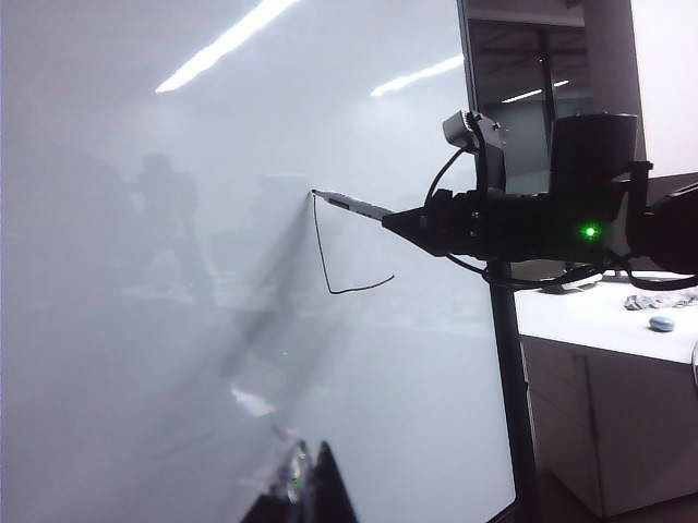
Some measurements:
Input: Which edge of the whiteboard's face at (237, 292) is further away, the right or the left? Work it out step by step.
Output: Normal (right, down, forward): [0.62, 0.03, -0.78]
Result: Right.
